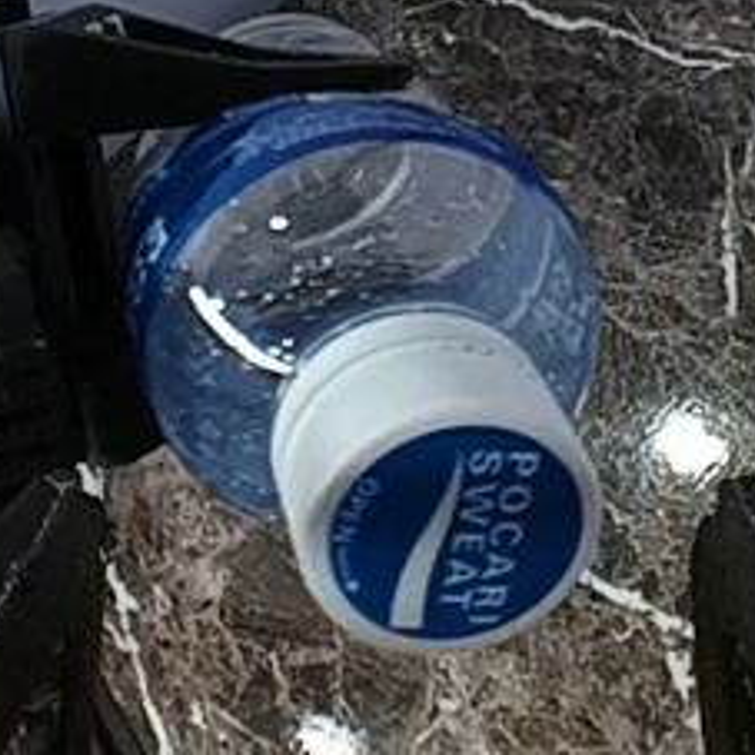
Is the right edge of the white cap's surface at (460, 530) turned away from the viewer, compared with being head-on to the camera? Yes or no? yes
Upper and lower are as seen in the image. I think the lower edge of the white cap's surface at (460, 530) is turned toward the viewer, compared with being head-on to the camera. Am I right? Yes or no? no
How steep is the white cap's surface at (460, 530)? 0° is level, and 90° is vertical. 59°
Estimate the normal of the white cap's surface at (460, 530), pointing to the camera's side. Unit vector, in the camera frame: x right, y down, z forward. (0.13, 0.41, -0.90)
